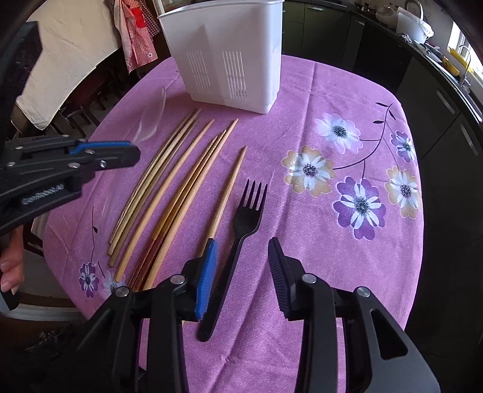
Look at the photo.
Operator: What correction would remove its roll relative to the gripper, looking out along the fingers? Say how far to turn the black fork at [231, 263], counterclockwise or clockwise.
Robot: Turn it counterclockwise by 23°
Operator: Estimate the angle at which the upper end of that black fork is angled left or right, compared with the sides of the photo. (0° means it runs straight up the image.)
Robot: Right by 20°
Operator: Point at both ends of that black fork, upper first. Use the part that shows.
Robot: [259, 182] and [201, 341]
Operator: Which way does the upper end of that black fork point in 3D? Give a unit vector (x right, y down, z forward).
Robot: (0.33, -0.88, 0.34)
